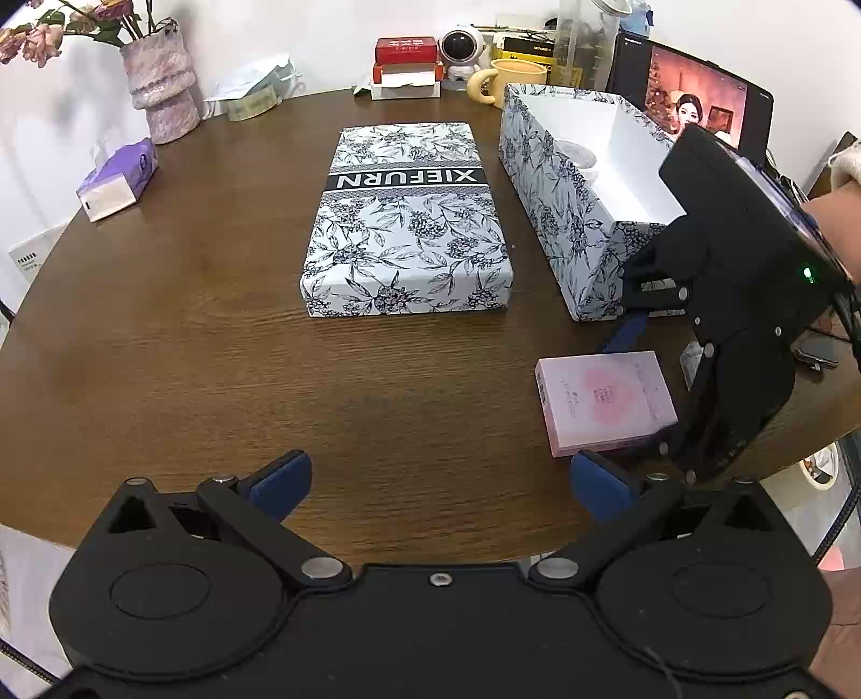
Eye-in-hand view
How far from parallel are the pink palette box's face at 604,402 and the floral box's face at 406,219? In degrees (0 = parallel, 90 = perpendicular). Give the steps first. Normal (right, down, forward): x=-0.01, y=-0.53, z=-0.85
Other normal: x=-0.01, y=-0.57, z=-0.82
Result: 3°
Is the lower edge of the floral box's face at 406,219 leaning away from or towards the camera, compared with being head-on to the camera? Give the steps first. Normal (right, down, forward): x=-0.01, y=-0.57, z=-0.82
Result: towards
